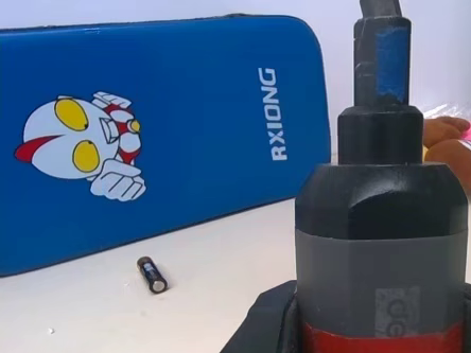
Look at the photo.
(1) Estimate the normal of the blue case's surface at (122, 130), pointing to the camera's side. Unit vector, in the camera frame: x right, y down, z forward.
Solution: [0.36, 0.23, -0.90]
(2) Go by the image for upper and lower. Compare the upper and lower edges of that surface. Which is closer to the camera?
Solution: upper
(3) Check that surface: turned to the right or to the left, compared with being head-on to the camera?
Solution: right
